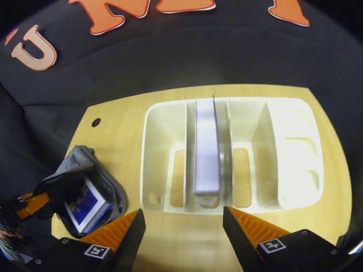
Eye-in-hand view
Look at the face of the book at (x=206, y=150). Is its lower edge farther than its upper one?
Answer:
No
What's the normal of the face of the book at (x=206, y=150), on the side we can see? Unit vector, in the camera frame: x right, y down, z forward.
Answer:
[-0.15, -0.55, -0.82]
